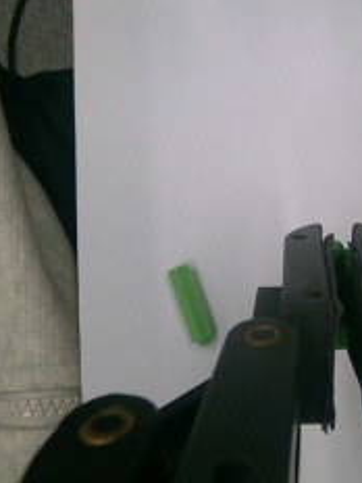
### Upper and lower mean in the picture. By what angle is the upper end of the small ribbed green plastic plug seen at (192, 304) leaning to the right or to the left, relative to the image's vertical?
19 degrees to the left

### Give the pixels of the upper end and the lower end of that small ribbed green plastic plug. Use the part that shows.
(179, 266) and (206, 343)

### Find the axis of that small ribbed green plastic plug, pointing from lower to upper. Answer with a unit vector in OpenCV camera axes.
(-0.31, -0.92, 0.24)

